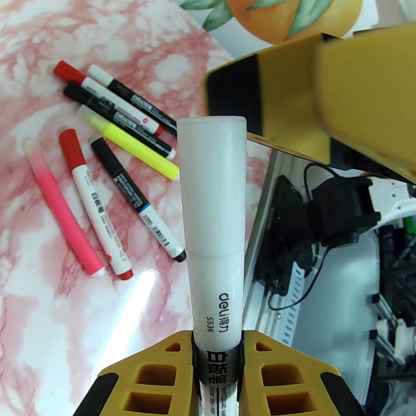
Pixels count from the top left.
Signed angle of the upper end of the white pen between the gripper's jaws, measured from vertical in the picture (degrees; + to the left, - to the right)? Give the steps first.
Ends: upper (211, 116); lower (221, 415)
Result: 2
